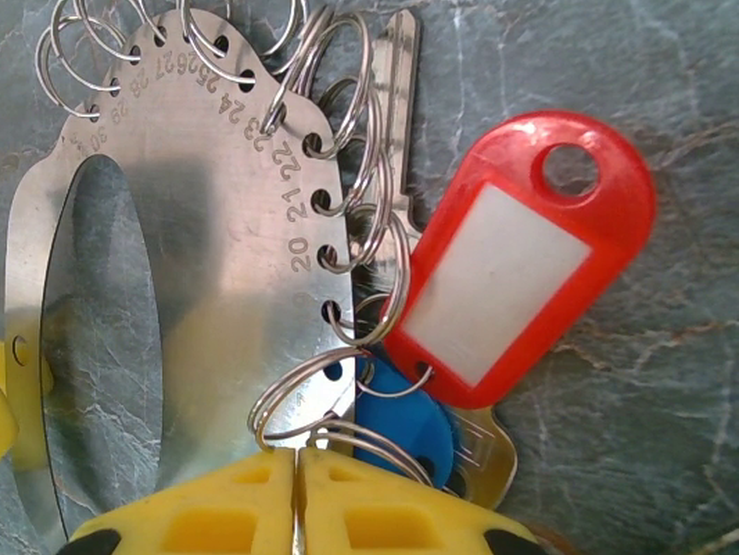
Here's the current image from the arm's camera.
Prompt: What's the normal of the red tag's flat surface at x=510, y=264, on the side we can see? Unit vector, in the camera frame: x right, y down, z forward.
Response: [-0.57, 0.21, -0.80]

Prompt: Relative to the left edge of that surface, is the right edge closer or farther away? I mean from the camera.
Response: closer

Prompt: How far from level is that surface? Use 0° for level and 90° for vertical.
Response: 5°

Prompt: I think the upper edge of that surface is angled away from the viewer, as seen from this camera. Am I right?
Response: no

